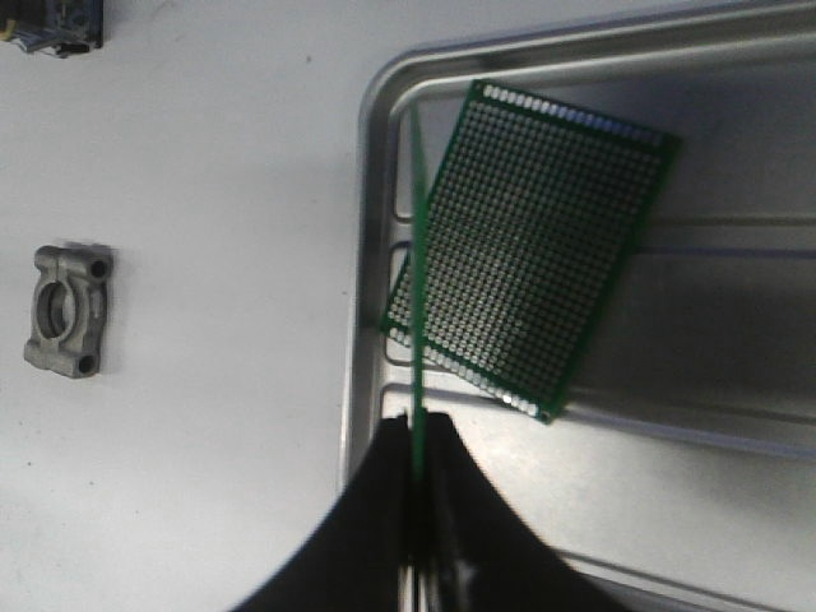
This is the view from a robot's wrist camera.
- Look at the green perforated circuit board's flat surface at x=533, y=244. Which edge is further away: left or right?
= Left
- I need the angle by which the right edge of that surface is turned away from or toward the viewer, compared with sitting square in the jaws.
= 31° toward
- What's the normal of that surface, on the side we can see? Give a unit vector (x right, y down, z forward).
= [-0.52, 0.02, -0.85]
